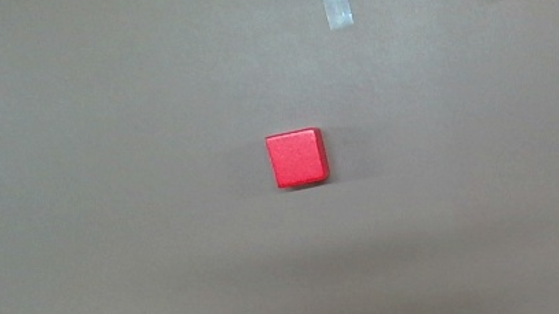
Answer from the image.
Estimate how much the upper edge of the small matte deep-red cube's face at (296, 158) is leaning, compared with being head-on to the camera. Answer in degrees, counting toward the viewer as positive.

3

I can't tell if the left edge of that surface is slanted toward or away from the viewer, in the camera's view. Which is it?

away from the viewer

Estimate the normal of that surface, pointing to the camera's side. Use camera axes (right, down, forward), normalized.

x=-0.17, y=0.05, z=-0.98

